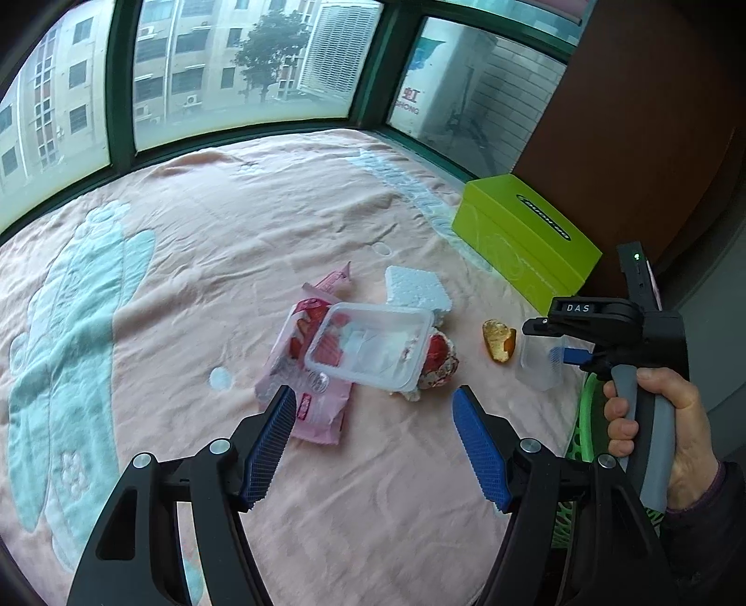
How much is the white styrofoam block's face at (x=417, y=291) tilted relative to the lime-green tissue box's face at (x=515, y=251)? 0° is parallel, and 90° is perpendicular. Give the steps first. Normal (right, down, forward): (0.26, -0.70, -0.66)
Other normal: (-0.78, 0.40, -0.48)
Result: 80°
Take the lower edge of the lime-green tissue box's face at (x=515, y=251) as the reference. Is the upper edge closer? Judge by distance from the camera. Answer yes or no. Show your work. Normal (right, down, forward): (-0.78, 0.40, -0.48)
Result: yes
